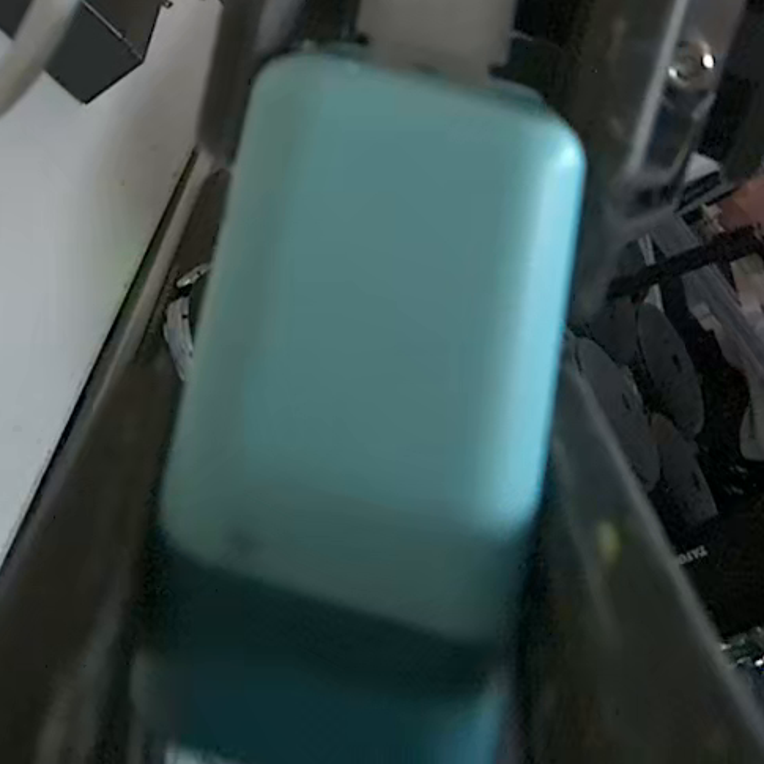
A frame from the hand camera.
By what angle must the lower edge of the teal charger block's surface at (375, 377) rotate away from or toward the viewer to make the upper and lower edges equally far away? Turn it 11° toward the viewer
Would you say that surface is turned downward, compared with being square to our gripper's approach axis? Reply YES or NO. NO
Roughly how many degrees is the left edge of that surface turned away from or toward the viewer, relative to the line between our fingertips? 2° away from the viewer
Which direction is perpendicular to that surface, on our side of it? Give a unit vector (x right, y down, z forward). (-0.01, 0.19, -0.98)
